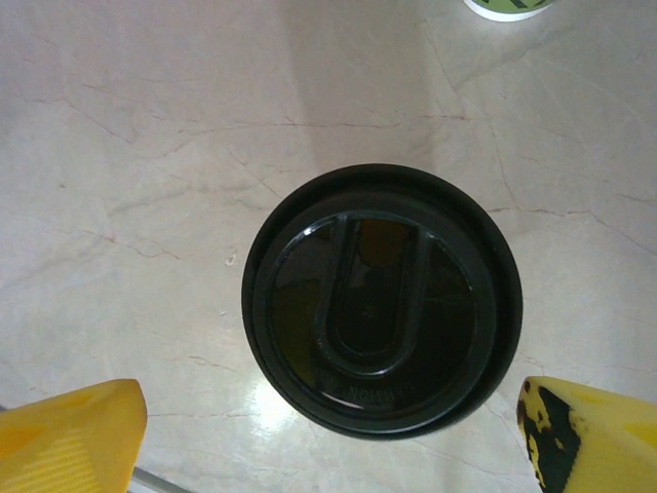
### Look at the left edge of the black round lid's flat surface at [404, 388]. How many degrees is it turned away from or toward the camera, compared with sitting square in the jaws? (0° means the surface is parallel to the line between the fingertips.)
Away from the camera by 11°.

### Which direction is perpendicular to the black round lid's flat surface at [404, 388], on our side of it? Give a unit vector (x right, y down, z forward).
(-0.18, 0.04, -0.98)

